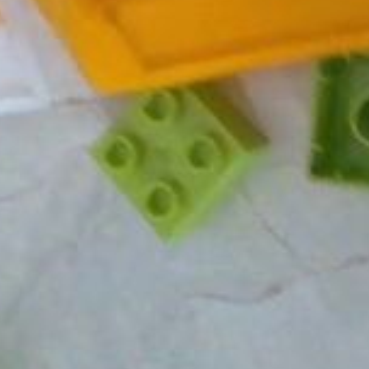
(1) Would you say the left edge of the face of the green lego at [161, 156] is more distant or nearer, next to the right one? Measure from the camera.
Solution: more distant
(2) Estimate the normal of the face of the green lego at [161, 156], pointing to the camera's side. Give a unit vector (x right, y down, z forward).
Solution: [-0.39, 0.12, -0.91]
